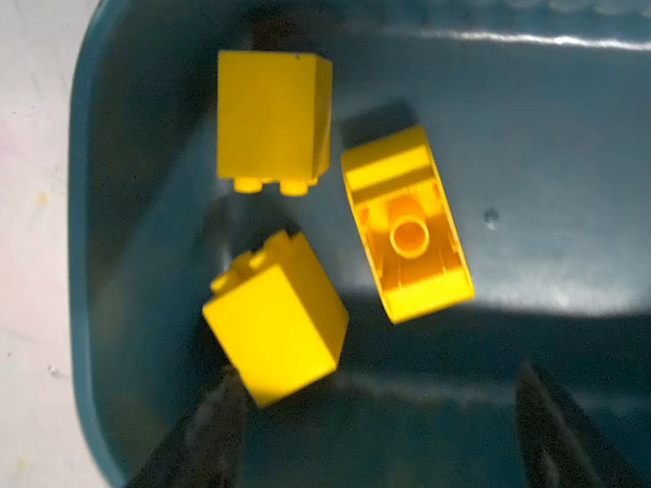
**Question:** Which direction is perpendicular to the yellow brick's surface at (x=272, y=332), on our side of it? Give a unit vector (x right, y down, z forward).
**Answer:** (-0.14, 0.35, -0.93)

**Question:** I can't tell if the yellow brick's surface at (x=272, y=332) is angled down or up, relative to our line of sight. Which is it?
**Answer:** Down.

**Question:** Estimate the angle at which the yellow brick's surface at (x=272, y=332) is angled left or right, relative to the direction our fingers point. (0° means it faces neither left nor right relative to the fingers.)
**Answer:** Left by 2°.

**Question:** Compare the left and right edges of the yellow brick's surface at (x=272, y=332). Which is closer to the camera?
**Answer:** The right edge.

